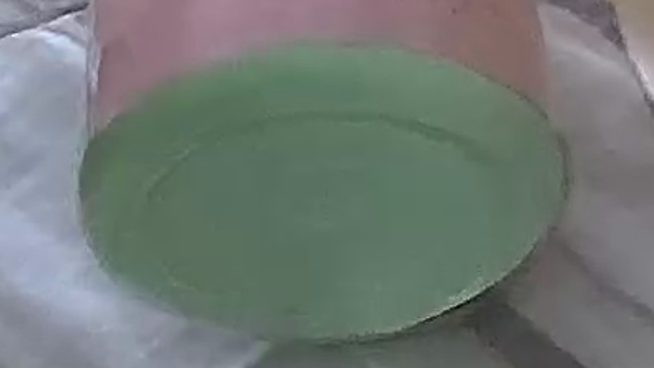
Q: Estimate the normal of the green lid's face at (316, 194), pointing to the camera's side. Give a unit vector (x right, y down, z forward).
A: x=0.04, y=0.76, z=-0.65
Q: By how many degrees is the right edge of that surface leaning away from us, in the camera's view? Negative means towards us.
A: 3
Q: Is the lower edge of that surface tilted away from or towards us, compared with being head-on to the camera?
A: away
